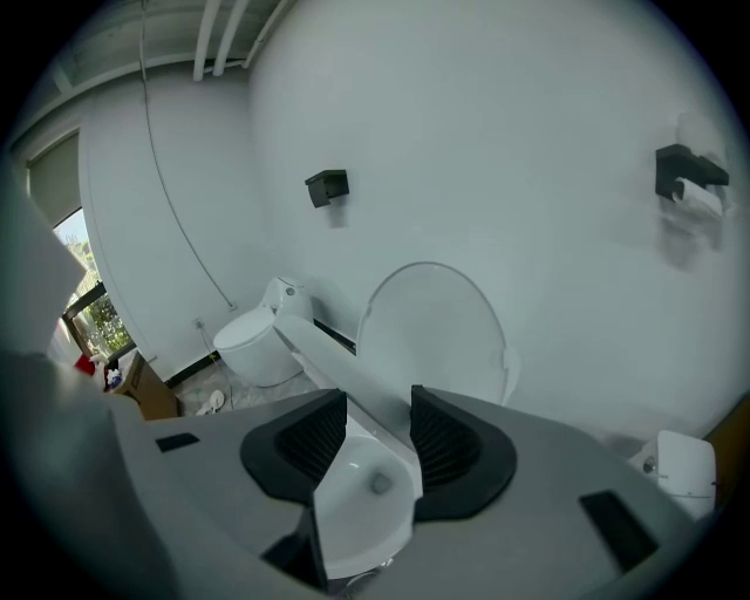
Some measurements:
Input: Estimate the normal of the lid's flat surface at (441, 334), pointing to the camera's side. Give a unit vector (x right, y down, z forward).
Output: (-0.68, 0.23, -0.70)
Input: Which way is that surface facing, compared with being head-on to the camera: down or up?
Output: down
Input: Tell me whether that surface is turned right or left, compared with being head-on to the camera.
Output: left
